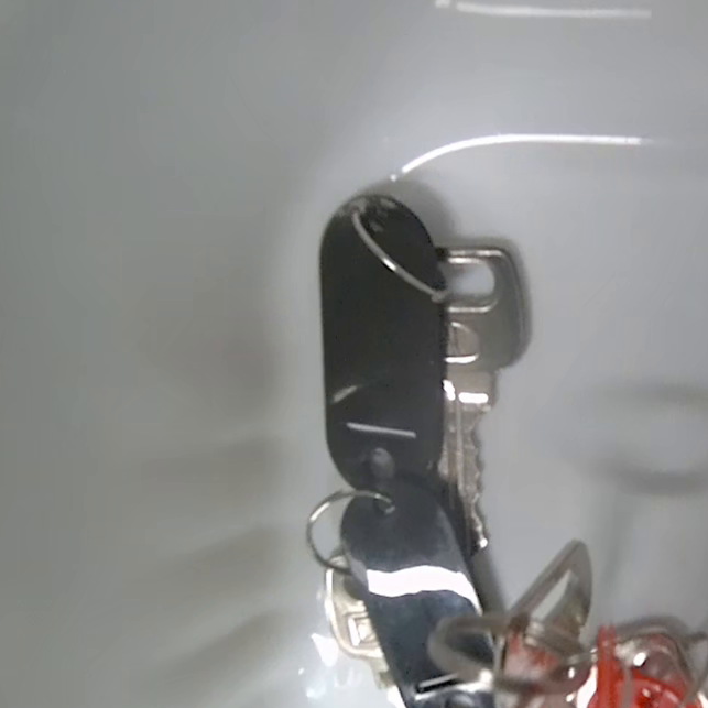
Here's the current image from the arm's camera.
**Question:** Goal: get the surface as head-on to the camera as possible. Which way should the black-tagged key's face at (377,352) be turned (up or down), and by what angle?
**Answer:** Turn it up by 9 degrees

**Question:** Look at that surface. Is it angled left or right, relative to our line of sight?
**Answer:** Left

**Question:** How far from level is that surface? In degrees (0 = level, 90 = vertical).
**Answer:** 4 degrees

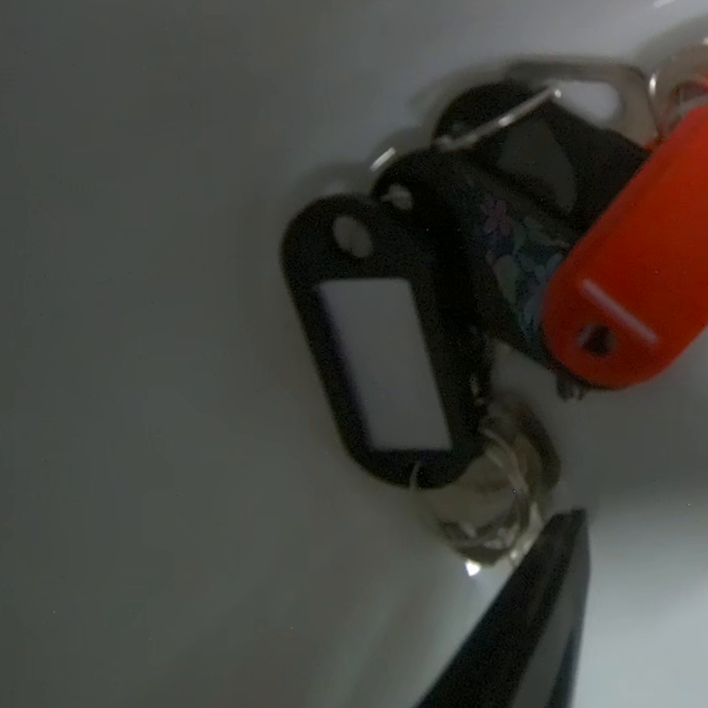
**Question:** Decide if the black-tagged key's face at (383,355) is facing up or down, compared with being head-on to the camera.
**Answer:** Down

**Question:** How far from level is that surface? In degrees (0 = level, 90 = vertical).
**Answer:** 2 degrees

